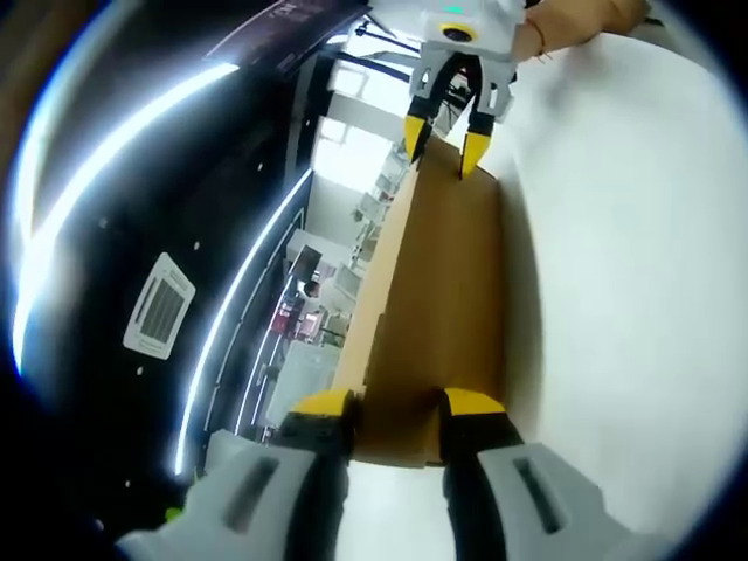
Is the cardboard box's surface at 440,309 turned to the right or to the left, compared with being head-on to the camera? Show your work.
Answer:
Normal (right, down, forward): x=0.38, y=-0.38, z=-0.84
Result: right
